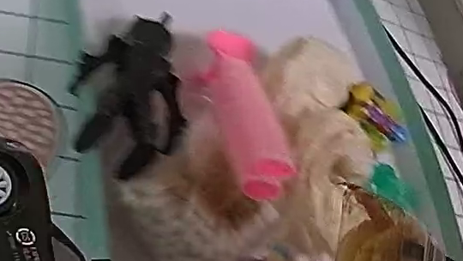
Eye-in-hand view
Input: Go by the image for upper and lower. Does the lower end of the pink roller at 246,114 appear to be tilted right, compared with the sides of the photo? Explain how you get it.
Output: Ends: lower 270,200; upper 218,30
Result: Yes.
